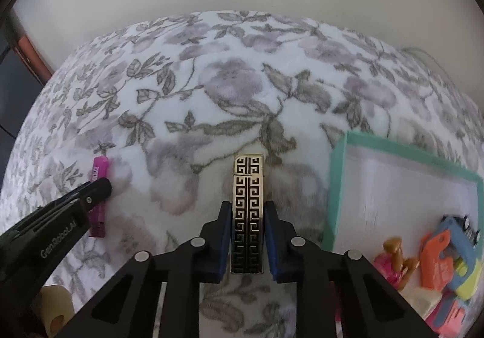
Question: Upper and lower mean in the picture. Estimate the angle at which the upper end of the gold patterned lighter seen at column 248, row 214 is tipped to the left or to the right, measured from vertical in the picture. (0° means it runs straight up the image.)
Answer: Right by 1 degree.

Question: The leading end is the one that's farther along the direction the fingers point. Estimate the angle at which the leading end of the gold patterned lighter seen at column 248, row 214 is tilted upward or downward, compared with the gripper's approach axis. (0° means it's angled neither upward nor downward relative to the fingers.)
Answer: Up by 52 degrees.

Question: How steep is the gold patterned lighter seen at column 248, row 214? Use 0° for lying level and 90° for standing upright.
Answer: 0 degrees.

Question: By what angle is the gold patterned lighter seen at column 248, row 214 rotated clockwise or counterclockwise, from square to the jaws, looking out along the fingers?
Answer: CW by 1 degree.

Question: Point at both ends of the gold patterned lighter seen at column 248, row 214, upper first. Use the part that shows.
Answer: column 248, row 153 and column 247, row 274

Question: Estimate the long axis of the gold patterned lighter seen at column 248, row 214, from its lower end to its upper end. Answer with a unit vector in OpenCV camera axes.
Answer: [0.02, -0.94, 0.33]

